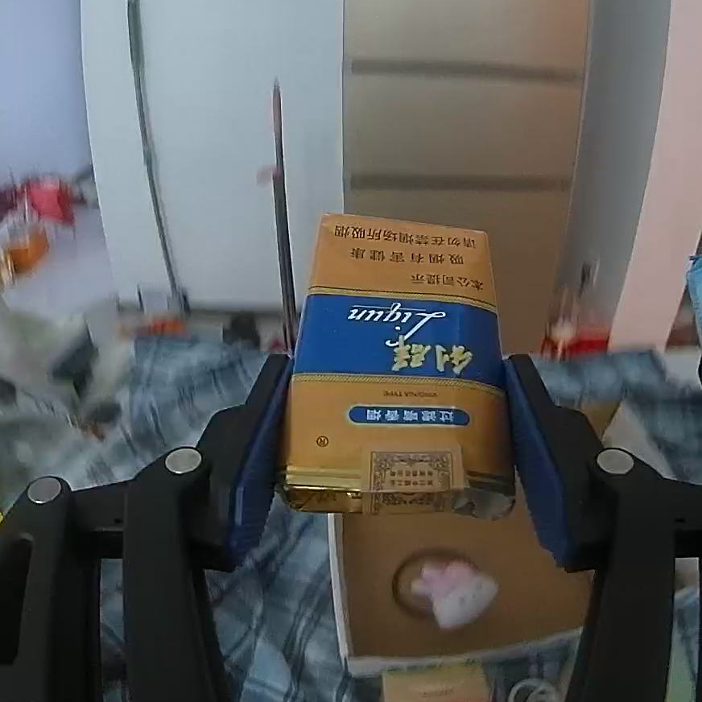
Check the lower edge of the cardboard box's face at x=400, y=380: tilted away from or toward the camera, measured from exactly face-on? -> toward the camera
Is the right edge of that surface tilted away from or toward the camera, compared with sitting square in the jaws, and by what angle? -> 4° away from the camera
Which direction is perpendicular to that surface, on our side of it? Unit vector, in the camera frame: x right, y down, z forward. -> (0.02, -0.57, -0.82)
